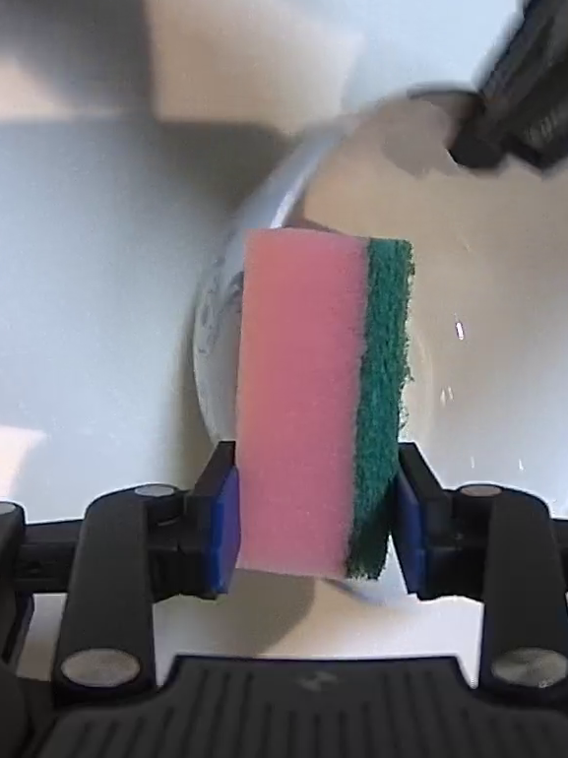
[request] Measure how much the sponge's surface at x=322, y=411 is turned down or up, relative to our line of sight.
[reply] down by 8°
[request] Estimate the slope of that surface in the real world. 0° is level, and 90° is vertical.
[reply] 38°
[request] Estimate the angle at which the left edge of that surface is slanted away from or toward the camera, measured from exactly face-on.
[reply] away from the camera by 3°
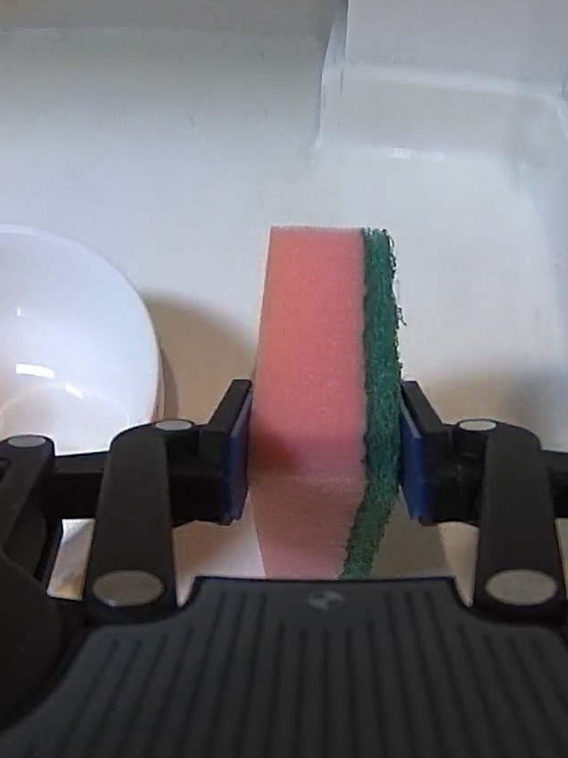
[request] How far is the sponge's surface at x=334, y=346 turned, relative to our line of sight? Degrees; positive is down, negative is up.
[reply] -28
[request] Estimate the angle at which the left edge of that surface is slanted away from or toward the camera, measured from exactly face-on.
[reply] away from the camera by 3°
